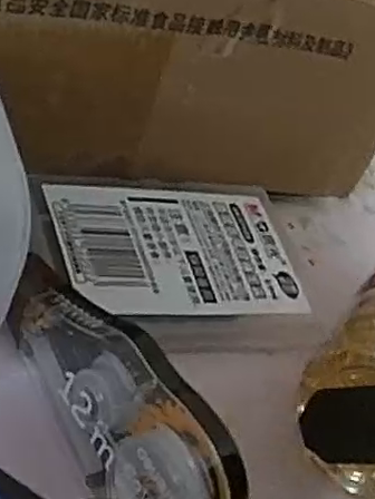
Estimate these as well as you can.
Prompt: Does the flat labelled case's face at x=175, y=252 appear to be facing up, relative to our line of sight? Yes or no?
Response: Yes.

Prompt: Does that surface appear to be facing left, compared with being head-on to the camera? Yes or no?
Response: No.

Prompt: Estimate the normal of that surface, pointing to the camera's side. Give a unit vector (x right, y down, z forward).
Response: [0.41, -0.65, -0.64]

